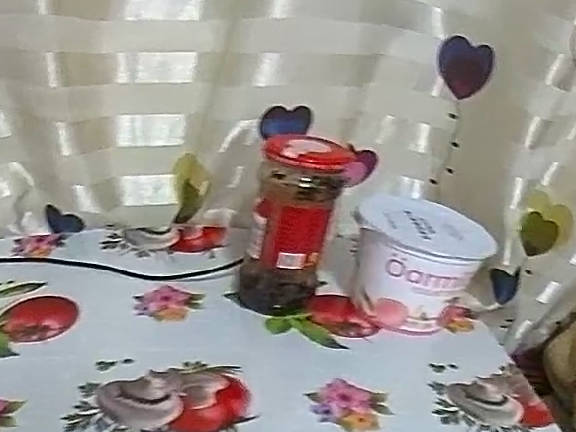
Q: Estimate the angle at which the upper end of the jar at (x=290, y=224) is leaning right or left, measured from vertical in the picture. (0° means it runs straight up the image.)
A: 13° right
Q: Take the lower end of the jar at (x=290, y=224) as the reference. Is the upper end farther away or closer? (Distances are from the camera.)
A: closer
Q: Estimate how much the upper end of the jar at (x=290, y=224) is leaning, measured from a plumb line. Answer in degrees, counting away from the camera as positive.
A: -2
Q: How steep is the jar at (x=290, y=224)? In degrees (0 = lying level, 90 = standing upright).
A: 88°
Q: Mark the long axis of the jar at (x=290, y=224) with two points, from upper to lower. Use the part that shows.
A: (x=312, y=135) and (x=272, y=314)
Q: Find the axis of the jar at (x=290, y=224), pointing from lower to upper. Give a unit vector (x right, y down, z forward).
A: x=0.17, y=-0.91, z=-0.38
